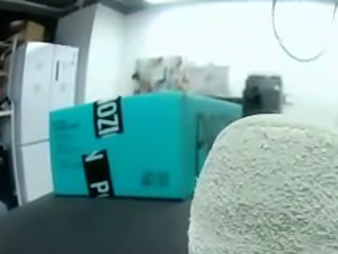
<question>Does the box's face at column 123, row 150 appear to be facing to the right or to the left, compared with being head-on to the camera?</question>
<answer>Left.</answer>
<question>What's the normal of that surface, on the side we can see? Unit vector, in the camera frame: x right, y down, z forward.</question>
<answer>[-0.43, 0.03, -0.90]</answer>
